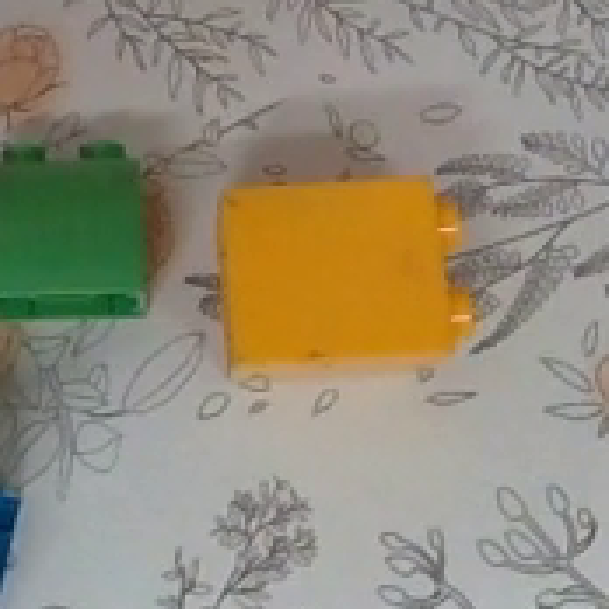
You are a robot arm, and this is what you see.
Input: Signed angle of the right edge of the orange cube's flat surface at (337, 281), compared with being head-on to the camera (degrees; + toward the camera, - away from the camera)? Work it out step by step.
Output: Normal (right, down, forward): x=0.08, y=-0.16, z=-0.98
Result: -6
